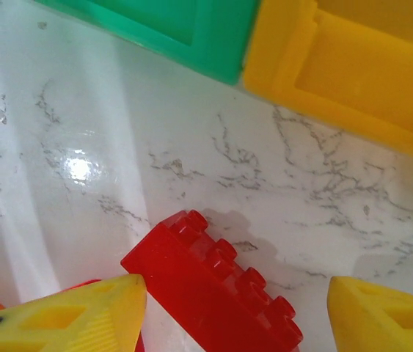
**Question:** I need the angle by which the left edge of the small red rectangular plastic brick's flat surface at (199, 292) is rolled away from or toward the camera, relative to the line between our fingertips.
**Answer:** 6 degrees away from the camera

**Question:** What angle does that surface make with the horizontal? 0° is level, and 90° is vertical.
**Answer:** 3 degrees

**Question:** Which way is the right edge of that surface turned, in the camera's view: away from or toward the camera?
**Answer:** toward the camera

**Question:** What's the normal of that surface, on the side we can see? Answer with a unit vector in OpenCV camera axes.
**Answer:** [-0.20, 0.00, -0.98]

